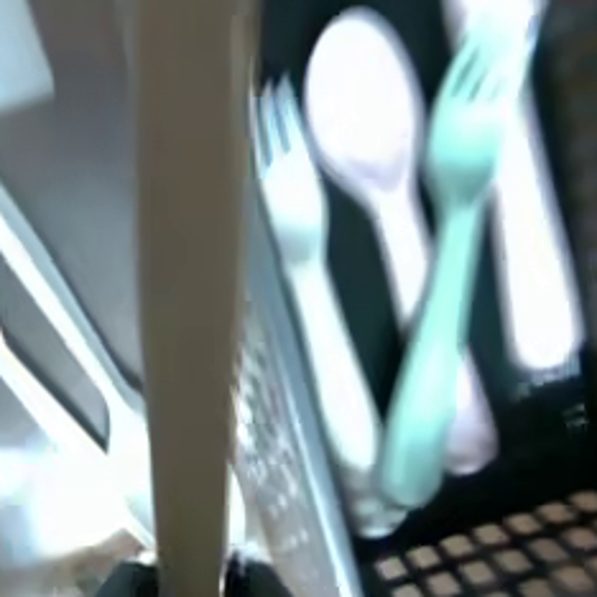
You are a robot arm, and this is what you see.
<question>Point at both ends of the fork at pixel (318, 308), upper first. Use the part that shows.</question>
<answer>(261, 85) and (375, 535)</answer>
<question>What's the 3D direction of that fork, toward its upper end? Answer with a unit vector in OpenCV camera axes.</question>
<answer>(-0.24, -0.94, -0.24)</answer>
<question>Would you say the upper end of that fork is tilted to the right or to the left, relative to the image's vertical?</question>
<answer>Left</answer>
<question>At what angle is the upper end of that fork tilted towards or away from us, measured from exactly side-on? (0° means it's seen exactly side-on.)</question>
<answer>16° towards</answer>
